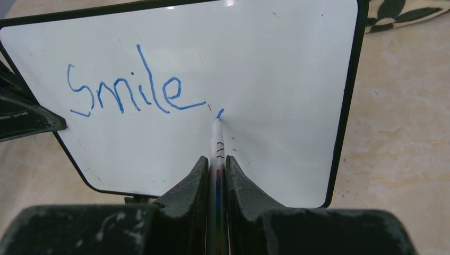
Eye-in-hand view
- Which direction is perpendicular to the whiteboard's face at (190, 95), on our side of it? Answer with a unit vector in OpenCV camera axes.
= [-0.22, 0.55, -0.81]
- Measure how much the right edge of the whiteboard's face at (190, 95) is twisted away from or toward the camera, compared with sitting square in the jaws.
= 13 degrees toward the camera
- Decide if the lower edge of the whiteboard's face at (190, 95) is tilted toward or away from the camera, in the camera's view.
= Away from the camera
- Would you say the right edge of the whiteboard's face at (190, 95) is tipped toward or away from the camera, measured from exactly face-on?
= Toward the camera
